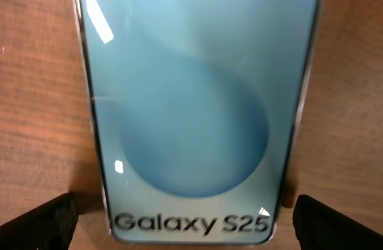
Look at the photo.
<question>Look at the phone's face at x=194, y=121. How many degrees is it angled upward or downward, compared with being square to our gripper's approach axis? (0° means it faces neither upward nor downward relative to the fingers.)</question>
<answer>5 degrees up</answer>
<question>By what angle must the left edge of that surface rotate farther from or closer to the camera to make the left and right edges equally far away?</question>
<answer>turn it 3 degrees farther from the camera</answer>
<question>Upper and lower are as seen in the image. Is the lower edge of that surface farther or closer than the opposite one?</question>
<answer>farther</answer>
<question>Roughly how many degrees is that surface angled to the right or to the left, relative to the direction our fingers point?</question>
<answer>2 degrees right</answer>
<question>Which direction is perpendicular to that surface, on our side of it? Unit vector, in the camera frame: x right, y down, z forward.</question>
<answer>(0.04, 0.35, -0.94)</answer>
